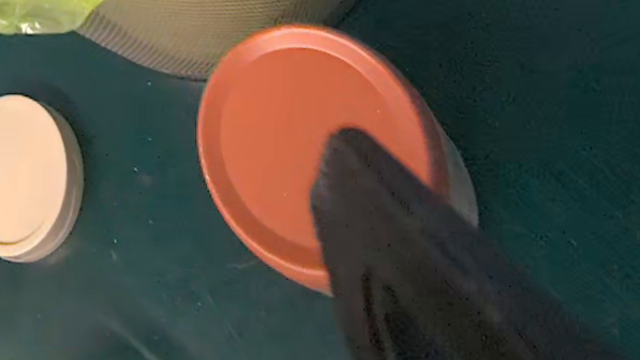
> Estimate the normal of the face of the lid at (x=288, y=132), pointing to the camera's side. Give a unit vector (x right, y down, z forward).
[-0.20, -0.15, -0.97]
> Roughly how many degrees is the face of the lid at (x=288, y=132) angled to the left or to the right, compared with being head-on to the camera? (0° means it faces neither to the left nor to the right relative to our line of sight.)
Left by 14°
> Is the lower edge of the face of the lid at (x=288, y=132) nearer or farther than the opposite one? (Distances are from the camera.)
Nearer
